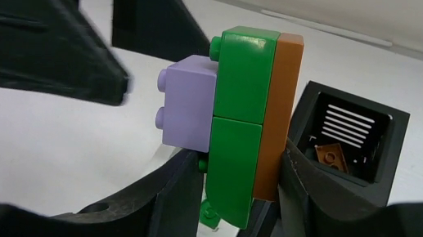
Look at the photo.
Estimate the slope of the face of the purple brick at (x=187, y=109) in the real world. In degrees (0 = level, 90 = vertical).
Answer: 49°
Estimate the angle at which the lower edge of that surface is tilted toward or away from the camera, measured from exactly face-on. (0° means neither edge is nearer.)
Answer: away from the camera by 18°
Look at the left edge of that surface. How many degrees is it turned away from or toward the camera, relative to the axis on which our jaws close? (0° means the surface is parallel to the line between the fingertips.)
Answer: away from the camera by 6°
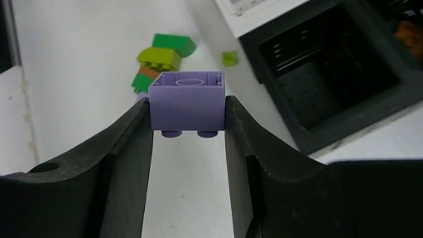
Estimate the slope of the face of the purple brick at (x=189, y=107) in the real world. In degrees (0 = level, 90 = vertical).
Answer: 29°
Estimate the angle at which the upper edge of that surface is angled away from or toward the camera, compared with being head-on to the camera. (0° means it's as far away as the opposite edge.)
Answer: toward the camera by 14°
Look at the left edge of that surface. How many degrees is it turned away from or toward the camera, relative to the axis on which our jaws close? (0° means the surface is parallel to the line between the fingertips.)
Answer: away from the camera by 3°
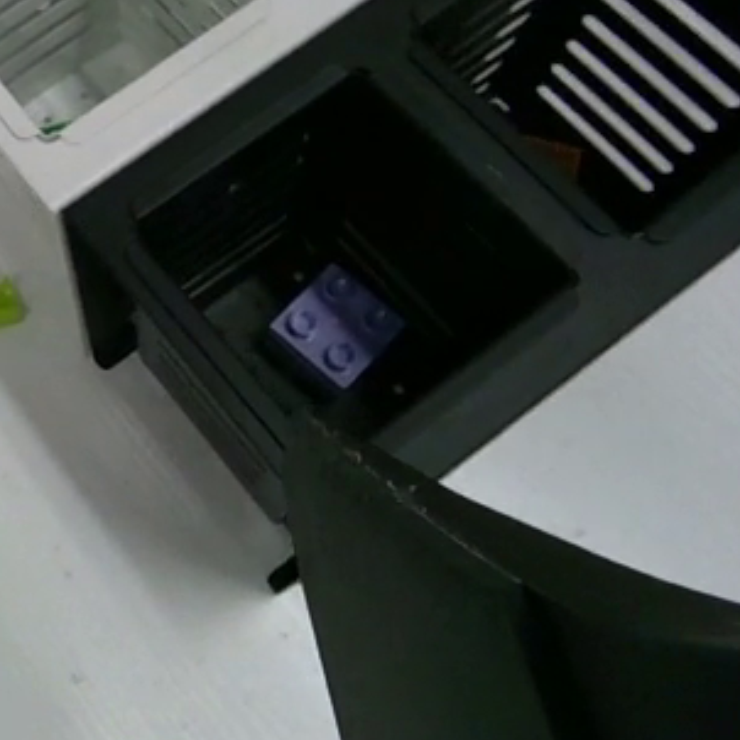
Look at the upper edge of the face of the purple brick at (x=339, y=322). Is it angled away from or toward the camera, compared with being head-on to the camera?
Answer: away from the camera
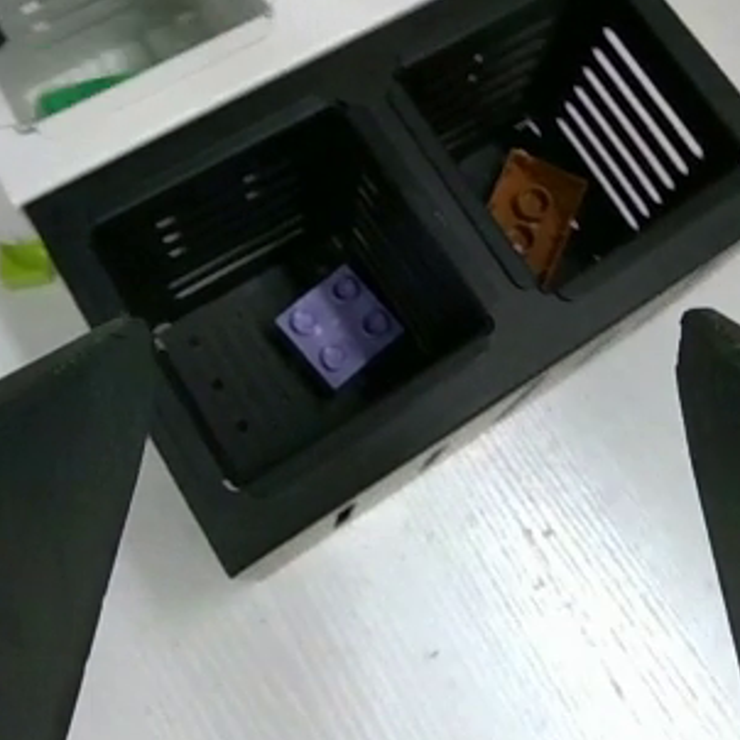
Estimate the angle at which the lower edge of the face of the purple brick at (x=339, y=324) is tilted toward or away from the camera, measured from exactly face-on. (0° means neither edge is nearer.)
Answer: toward the camera by 11°
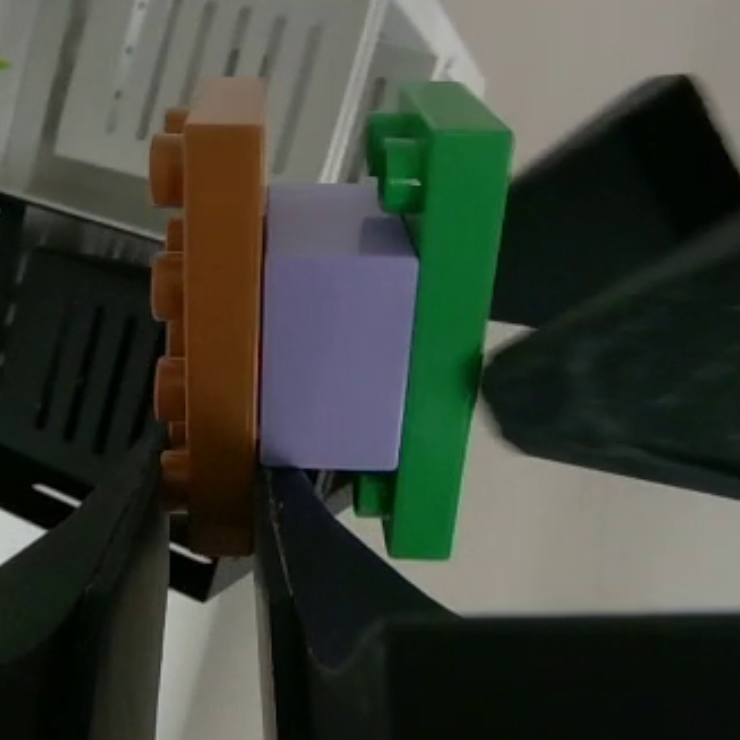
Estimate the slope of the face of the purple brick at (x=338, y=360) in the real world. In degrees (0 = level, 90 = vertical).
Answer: 65°
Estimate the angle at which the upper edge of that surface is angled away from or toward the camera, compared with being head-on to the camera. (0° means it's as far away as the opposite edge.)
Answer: toward the camera by 26°
